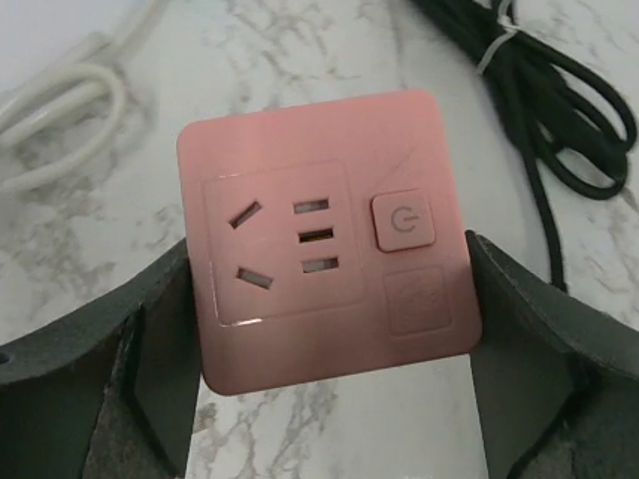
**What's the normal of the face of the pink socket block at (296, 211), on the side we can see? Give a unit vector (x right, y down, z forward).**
(-0.01, -0.09, -1.00)

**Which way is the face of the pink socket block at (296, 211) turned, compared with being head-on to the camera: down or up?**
up

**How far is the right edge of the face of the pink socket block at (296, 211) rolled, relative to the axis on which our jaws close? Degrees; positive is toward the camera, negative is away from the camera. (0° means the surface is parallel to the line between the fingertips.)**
-2

